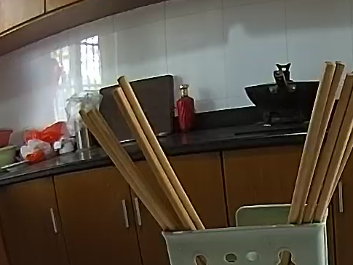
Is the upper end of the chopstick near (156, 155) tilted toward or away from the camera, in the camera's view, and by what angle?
16 deg toward the camera

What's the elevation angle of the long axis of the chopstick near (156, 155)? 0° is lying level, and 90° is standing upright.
65 deg

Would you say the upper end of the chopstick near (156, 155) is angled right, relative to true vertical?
nope

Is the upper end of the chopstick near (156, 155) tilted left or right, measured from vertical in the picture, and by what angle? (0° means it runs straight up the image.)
29 deg left

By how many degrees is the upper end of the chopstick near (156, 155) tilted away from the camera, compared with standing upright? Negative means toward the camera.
-13

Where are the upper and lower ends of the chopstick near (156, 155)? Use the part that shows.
(116, 78) and (199, 231)

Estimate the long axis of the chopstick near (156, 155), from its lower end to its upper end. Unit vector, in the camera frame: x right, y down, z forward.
x=-0.45, y=-0.85, z=-0.25

